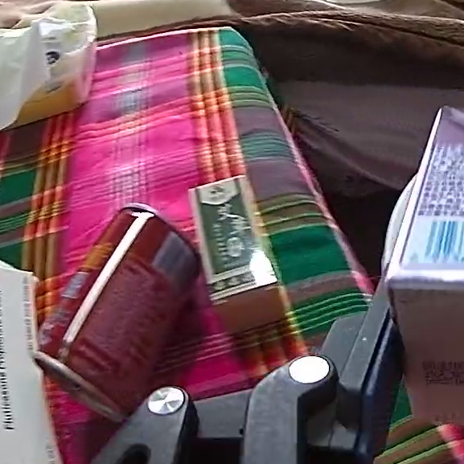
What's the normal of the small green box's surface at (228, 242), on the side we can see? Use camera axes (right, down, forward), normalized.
(-0.20, -0.63, -0.75)
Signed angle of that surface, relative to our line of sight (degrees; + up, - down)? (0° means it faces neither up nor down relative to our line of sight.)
39
